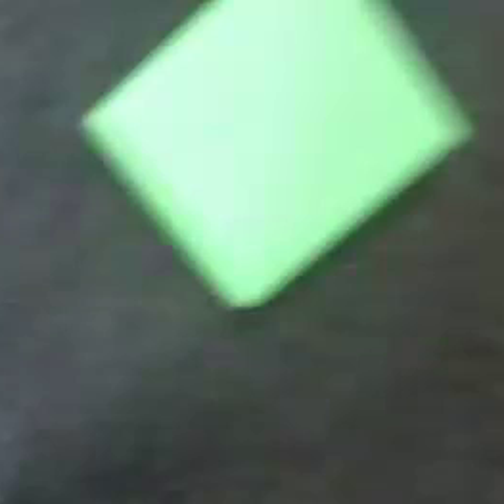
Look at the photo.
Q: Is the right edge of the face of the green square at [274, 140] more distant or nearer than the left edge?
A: more distant
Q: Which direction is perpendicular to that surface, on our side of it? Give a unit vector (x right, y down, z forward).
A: [0.20, 0.04, -0.98]
